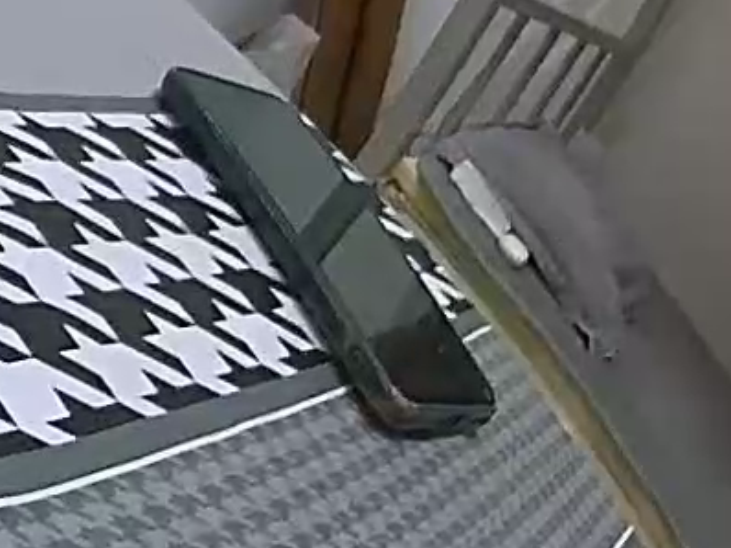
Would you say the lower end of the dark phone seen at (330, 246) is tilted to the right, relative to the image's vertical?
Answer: yep
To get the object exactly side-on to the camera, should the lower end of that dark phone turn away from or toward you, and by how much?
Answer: turn it 30 degrees away from me
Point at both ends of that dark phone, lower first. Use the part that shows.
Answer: (455, 447) and (188, 57)
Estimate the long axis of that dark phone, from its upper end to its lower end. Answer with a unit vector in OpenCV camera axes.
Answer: (0.54, 0.71, -0.45)
